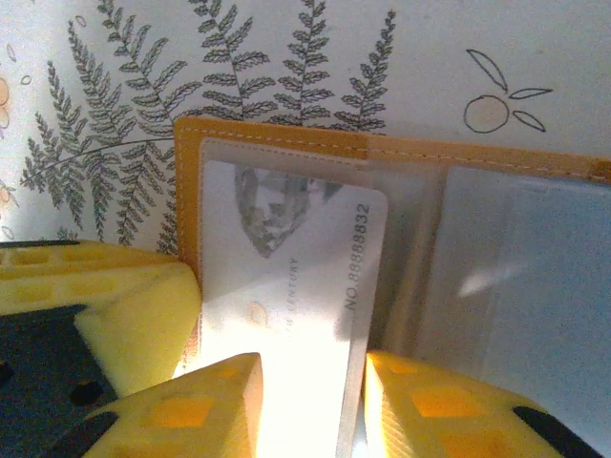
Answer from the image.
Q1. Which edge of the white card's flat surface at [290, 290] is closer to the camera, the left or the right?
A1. right

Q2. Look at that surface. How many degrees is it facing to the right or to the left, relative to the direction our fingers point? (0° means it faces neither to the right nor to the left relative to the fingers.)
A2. left by 28 deg

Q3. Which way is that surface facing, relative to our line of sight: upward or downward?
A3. down

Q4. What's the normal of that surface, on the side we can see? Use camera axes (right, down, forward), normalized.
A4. x=-0.45, y=0.16, z=-0.88

